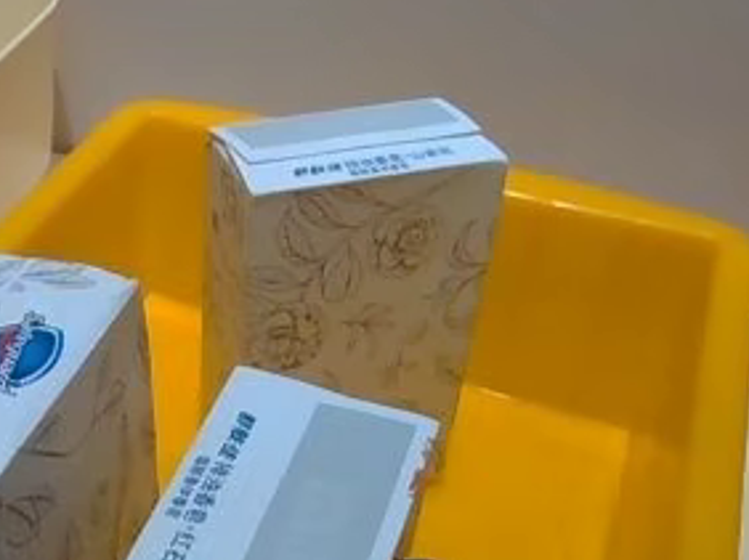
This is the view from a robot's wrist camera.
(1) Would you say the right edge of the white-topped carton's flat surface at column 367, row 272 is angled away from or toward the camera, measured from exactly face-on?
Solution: Away.
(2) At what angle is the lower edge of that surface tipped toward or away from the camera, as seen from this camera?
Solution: Away by 35 degrees.
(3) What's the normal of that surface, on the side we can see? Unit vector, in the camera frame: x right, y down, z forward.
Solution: (0.41, 0.53, -0.74)
